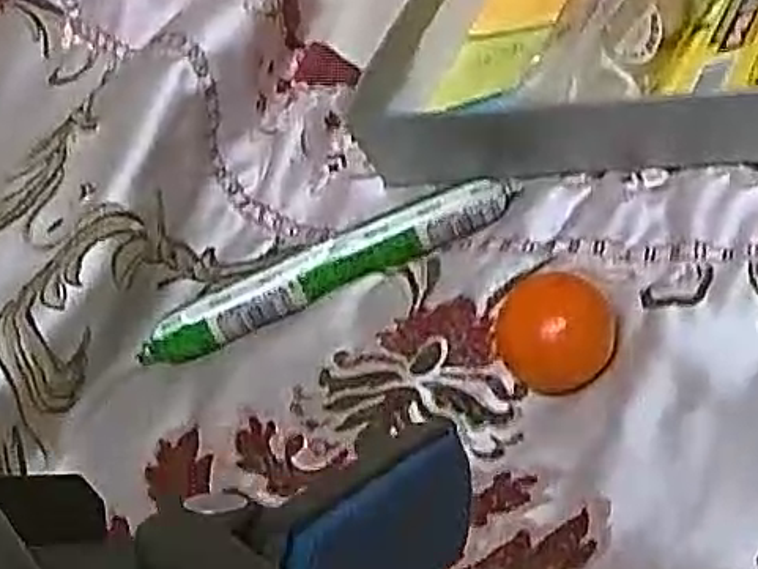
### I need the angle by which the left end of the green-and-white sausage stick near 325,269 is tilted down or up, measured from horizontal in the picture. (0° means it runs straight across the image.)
24 degrees down

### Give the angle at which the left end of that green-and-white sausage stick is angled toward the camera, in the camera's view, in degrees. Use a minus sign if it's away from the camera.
-4

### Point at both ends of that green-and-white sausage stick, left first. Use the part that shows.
137,355 and 515,186

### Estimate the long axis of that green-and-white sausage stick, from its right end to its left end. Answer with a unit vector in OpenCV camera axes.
x=-0.91, y=0.40, z=0.04

